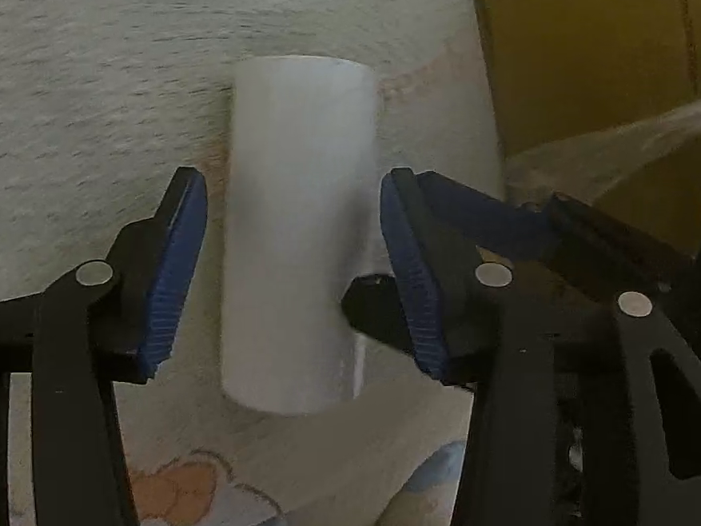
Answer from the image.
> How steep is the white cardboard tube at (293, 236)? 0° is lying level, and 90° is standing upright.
2°.
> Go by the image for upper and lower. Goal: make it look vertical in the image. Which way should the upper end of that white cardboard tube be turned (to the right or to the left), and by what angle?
Turn it to the left by 5°.
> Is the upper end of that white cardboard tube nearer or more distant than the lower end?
Nearer.
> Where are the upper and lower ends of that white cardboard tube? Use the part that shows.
(309, 55) and (277, 414)
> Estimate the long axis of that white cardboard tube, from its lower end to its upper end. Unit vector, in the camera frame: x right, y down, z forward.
x=0.09, y=-0.98, z=-0.19
